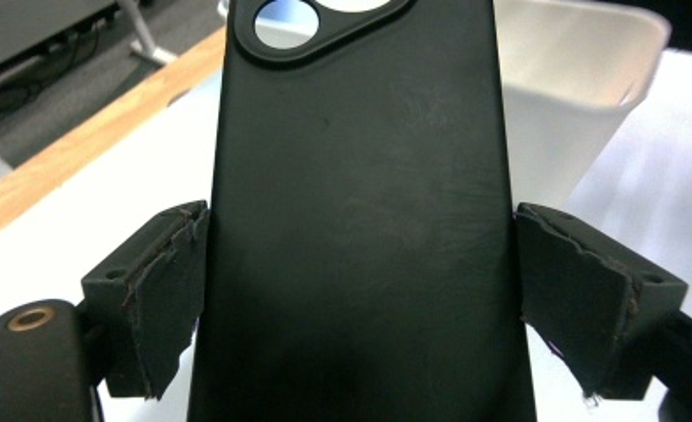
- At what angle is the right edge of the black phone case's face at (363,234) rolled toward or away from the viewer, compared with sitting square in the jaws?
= 1 deg away.
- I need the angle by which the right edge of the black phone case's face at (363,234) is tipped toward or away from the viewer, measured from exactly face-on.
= 7 deg away.
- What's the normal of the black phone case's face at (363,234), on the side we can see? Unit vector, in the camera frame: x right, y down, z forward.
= (0.08, -0.18, -0.98)
